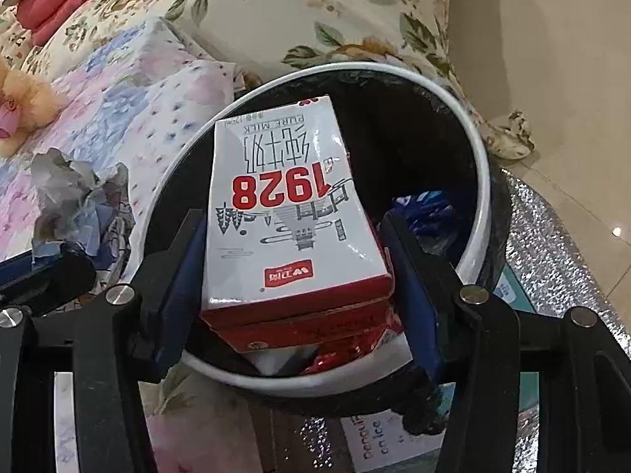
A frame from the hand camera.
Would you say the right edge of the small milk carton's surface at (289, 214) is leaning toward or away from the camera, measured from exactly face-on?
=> toward
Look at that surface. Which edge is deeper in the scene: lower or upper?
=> upper
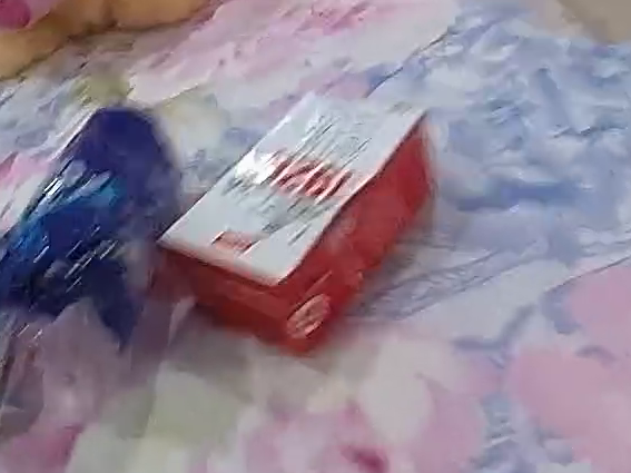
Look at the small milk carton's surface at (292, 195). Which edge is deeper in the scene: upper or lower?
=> upper
